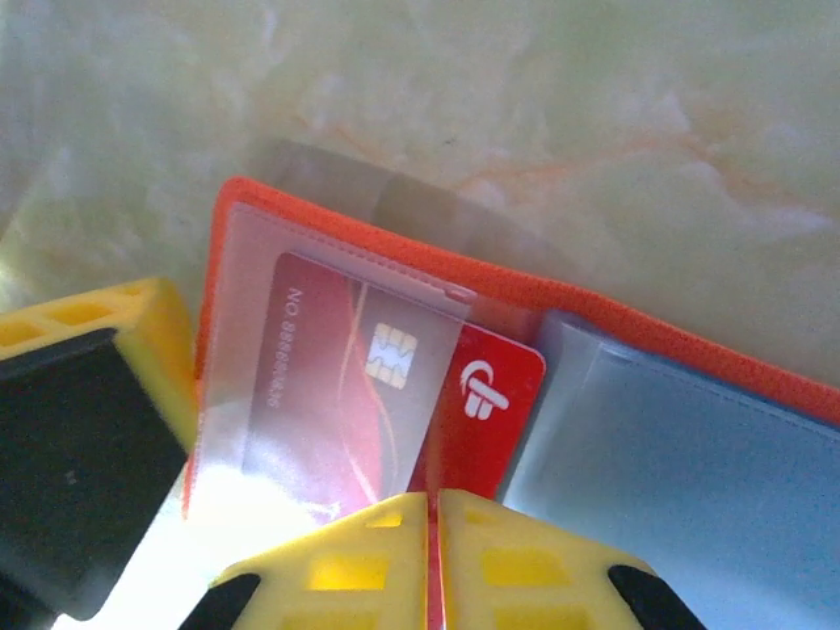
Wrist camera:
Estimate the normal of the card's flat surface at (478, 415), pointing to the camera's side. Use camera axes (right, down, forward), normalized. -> x=-0.41, y=0.22, z=-0.89
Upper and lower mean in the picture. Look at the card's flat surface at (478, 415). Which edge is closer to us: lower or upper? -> upper
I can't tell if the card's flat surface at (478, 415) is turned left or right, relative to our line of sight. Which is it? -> left
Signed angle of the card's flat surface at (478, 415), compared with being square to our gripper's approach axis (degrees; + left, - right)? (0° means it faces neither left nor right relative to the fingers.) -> 24
